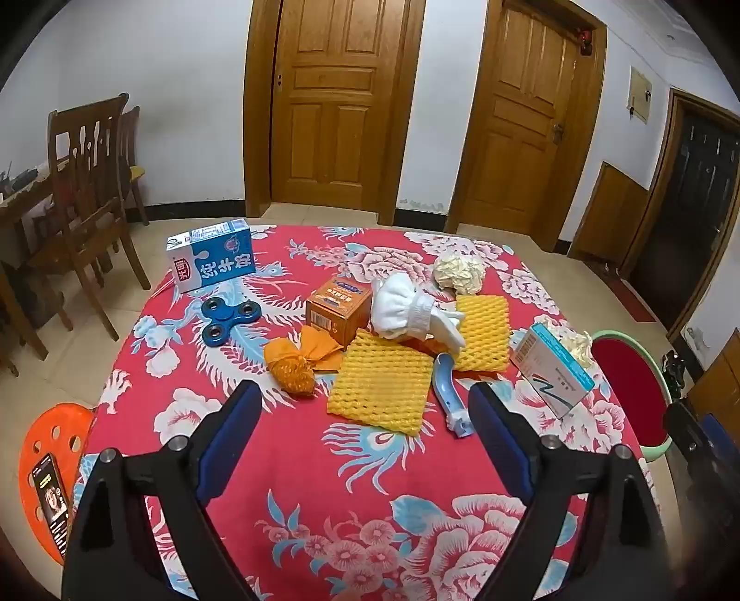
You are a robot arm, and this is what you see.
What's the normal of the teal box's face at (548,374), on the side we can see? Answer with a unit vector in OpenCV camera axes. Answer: [-0.90, 0.20, -0.38]
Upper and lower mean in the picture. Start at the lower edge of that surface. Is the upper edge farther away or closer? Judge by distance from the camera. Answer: closer
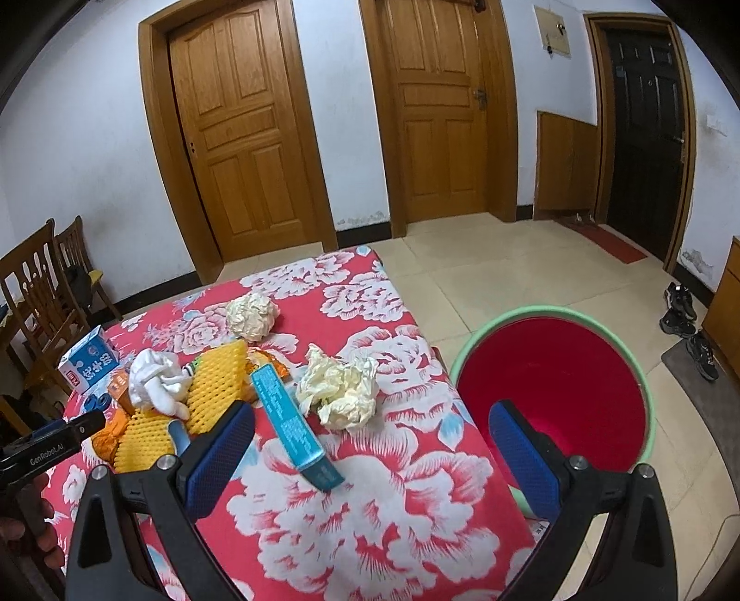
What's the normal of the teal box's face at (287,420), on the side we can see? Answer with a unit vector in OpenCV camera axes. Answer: [-0.18, -0.77, -0.62]
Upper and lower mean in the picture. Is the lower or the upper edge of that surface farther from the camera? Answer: the upper edge
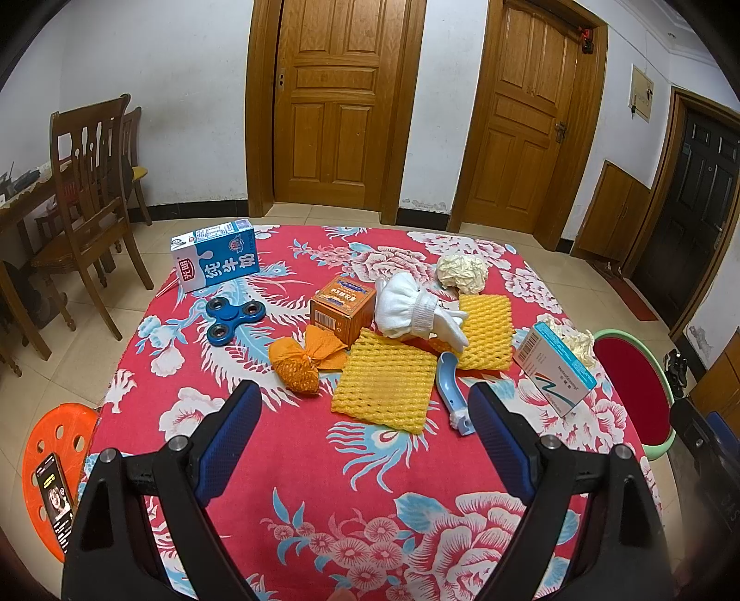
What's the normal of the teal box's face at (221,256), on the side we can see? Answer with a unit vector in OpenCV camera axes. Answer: [0.54, 0.57, -0.62]
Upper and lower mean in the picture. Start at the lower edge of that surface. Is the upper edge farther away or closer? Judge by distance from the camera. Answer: closer
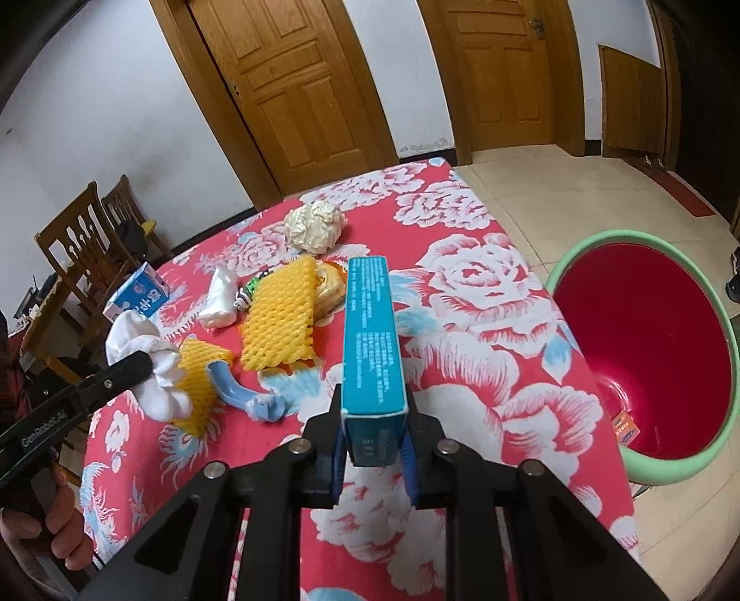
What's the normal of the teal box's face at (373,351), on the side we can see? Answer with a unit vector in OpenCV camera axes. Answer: [-0.04, -0.76, -0.65]
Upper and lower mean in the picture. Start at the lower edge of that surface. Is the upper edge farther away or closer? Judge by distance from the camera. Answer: farther away
